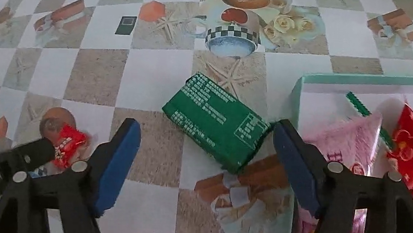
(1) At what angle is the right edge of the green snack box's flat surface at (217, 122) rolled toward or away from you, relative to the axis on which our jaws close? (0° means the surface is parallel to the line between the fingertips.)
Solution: 6° toward
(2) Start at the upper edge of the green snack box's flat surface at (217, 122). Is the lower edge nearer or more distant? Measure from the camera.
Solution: Nearer
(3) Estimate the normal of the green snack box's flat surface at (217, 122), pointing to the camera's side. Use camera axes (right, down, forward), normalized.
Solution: (-0.09, -0.21, -0.97)
